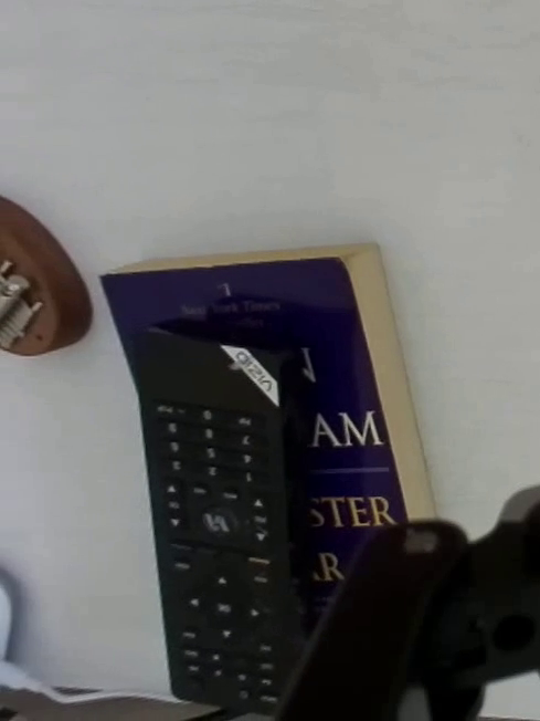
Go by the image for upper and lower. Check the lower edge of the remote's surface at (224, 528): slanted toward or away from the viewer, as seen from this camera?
Away from the viewer.
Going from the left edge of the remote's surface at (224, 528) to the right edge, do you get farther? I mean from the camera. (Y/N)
N
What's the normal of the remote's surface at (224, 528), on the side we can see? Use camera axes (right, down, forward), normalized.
(-0.54, 0.32, -0.78)
